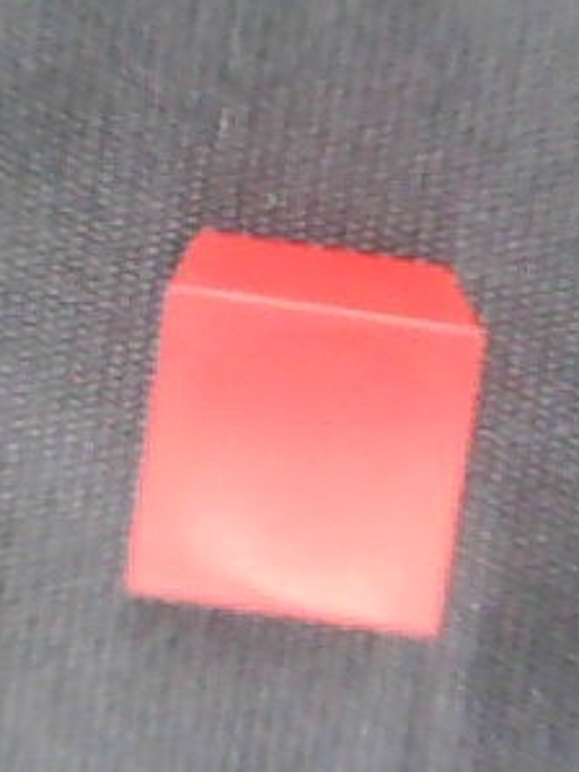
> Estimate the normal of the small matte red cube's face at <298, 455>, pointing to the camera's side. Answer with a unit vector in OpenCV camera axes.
[-0.03, 0.24, -0.97]
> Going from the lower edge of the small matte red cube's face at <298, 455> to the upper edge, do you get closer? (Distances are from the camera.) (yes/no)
Yes.
